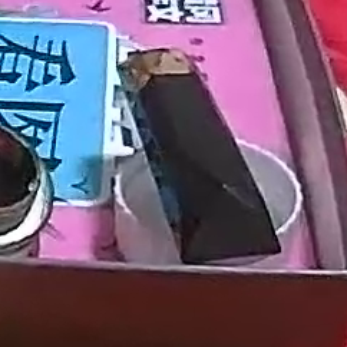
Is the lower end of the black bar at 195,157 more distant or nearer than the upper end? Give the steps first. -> Ends: lower 240,270; upper 147,45
Axis, upper to lower (right, down, forward): x=0.24, y=0.64, z=-0.73
Result: Nearer.
